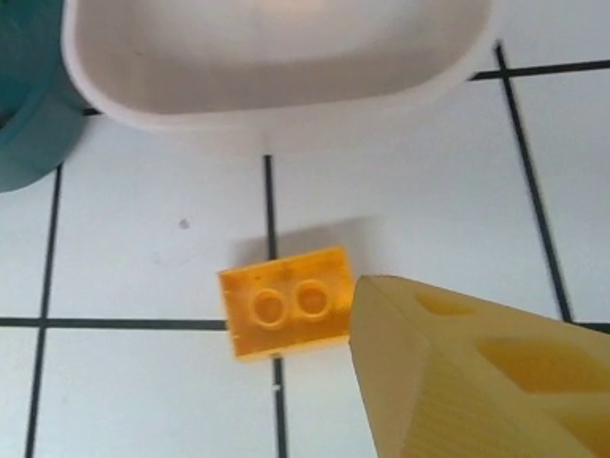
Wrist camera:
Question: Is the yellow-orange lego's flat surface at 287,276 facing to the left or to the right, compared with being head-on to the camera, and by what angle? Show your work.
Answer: Normal (right, down, forward): (-0.07, -0.21, -0.98)
Result: 6° to the left

